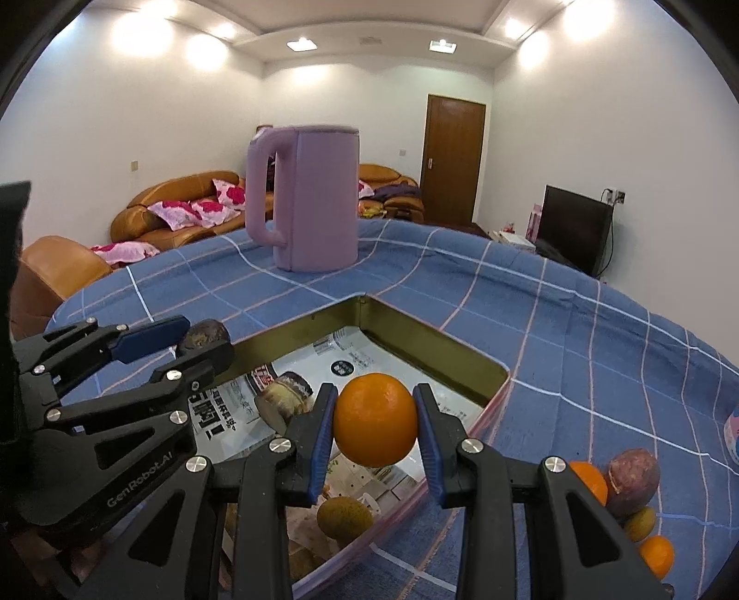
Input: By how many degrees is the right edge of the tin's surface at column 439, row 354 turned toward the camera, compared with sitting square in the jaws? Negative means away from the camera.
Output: 46
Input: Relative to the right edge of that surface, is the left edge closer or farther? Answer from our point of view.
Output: Farther
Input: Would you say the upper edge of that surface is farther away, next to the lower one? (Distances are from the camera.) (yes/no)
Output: No
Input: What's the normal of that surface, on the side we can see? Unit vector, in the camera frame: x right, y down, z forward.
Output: (-0.72, 0.34, -0.60)
